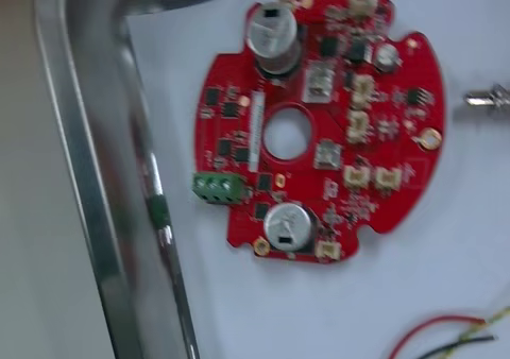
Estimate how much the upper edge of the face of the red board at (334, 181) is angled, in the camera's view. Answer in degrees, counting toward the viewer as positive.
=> -9
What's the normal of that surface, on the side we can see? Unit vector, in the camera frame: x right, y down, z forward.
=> x=-0.25, y=-0.16, z=-0.95
